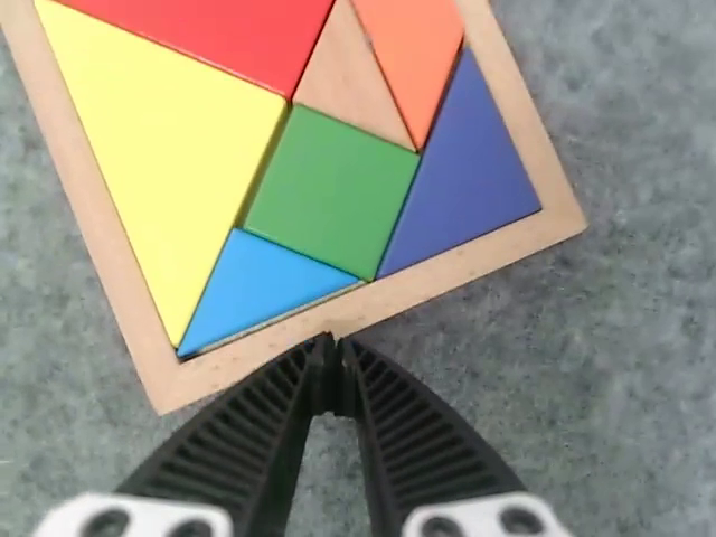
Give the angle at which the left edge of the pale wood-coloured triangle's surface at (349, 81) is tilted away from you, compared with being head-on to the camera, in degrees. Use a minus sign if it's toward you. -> -5
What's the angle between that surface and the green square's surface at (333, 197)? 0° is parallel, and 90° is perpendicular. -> 2°
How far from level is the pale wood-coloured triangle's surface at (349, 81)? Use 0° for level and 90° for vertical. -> 1°
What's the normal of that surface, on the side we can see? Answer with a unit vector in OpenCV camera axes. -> x=0.09, y=-0.06, z=-0.99
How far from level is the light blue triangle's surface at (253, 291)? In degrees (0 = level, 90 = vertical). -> 1°
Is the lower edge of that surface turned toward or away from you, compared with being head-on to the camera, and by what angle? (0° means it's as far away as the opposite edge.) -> 2° toward
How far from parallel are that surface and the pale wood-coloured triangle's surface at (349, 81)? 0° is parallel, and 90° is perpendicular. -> 2°
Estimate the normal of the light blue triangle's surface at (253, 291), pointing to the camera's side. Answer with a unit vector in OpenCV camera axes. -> x=0.08, y=-0.08, z=-0.99
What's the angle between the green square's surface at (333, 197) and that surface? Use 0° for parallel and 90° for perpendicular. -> 1°
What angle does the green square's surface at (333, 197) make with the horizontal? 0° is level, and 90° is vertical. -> 1°
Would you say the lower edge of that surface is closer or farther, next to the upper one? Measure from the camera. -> closer
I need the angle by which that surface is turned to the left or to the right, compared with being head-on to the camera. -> 1° right
